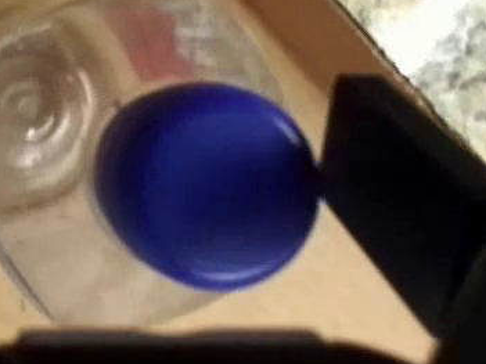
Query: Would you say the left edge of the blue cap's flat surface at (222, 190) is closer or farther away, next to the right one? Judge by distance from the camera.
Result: Closer
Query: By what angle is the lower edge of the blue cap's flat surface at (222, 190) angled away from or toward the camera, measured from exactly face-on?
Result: Away by 5°
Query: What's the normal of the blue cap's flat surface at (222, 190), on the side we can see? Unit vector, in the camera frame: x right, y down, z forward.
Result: (0.28, 0.08, -0.96)
